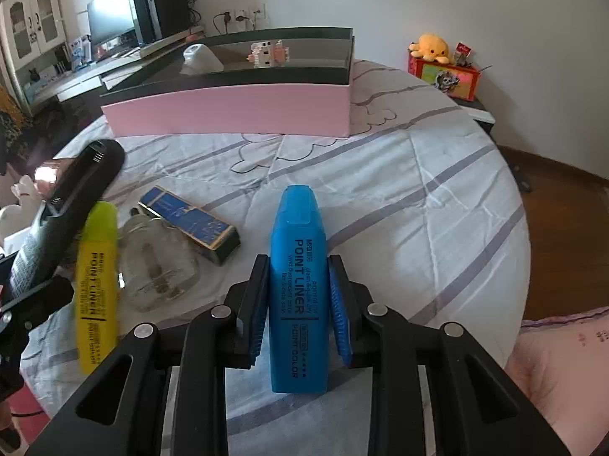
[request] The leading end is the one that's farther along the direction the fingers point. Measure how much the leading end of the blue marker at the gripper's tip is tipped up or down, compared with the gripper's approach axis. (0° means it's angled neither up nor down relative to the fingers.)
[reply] 42 deg up.
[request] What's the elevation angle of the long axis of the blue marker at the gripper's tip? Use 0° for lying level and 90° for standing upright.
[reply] 12 deg.
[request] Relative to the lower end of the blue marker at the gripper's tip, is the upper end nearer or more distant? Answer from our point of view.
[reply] More distant.
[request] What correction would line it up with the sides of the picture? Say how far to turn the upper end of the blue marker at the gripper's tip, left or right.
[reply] Turn it 1 deg right.
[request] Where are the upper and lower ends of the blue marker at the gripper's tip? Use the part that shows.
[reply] [296, 185] and [300, 392]
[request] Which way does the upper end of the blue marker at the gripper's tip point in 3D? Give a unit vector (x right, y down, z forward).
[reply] [-0.03, -0.89, 0.45]
